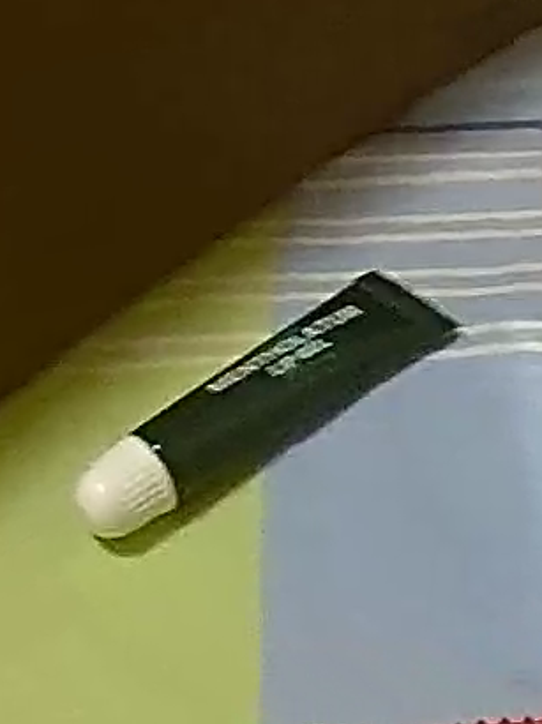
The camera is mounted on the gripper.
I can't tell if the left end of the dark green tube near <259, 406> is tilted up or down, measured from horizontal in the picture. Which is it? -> Down.
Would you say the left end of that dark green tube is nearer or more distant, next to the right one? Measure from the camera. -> Nearer.
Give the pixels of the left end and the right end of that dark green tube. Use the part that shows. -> <89, 532> and <432, 285>
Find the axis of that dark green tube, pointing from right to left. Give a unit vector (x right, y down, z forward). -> [-0.73, 0.50, -0.46]
